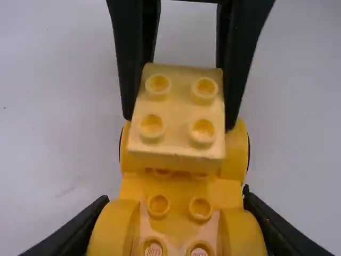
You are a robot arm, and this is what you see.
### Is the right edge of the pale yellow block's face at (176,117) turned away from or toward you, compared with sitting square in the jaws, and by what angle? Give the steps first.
Normal (right, down, forward): [-0.03, -0.41, -0.91]
Line between the fingertips: [1.00, -0.01, -0.03]
Result: 0 degrees

